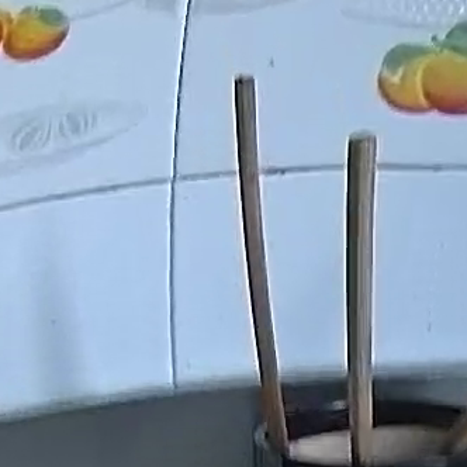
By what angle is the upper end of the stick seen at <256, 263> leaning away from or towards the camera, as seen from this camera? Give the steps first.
Ends: upper <243, 74>; lower <280, 453>
Axis, lower to upper (right, down, forward): (-0.14, -0.99, -0.04)
Result: 5 degrees towards
